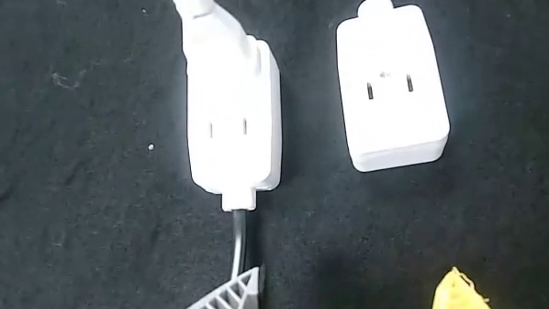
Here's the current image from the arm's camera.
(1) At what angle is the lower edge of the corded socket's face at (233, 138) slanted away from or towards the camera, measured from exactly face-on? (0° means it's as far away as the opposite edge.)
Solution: towards the camera by 13 degrees
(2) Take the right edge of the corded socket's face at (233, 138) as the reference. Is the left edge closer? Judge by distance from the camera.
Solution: no
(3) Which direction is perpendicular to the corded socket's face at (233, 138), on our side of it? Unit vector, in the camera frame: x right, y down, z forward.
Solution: x=-0.17, y=-0.19, z=-0.97
